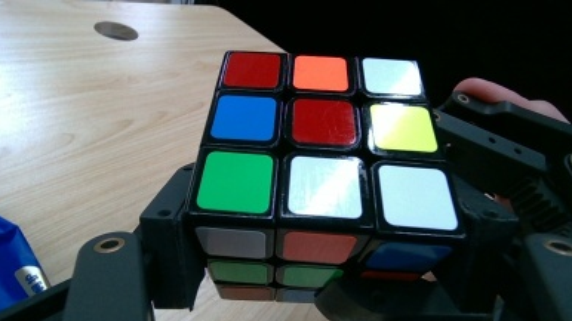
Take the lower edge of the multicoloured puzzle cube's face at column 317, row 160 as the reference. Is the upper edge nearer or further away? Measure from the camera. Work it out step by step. Normal (right, down, forward): (0.03, -0.56, -0.83)
Result: Further away.
